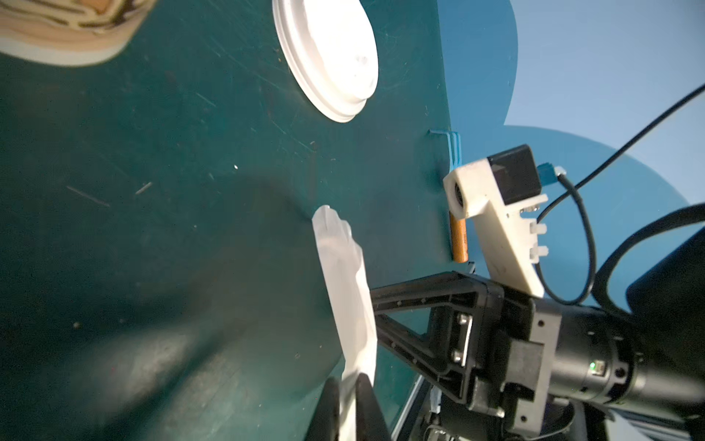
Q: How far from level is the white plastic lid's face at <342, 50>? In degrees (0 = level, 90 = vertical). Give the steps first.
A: Normal (right, down, forward): x=0.78, y=-0.03, z=-0.63
Up: x=0.80, y=-0.06, z=-0.60
Result: 3 deg
